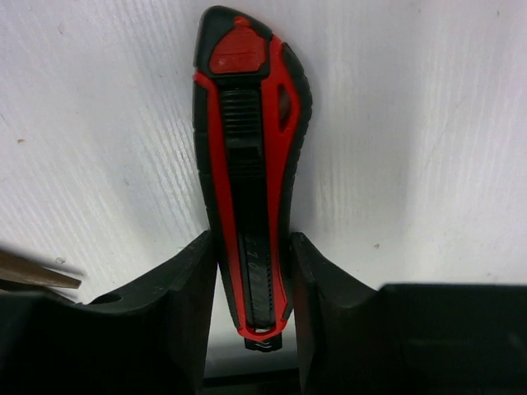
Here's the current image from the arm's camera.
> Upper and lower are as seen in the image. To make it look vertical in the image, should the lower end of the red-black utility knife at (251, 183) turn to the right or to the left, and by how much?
Turn it left by 2°
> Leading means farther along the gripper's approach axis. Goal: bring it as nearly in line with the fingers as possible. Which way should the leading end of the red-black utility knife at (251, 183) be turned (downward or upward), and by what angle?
Turn it down by 66°
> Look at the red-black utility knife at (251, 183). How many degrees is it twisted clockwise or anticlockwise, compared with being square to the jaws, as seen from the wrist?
Anticlockwise by 1°
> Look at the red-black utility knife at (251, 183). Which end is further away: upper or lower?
Lower
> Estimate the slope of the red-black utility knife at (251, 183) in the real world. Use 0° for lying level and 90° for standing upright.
3°
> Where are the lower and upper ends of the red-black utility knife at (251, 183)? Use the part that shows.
(258, 352) and (244, 5)
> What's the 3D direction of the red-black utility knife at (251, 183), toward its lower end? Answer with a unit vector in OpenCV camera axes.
x=0.02, y=0.90, z=0.44
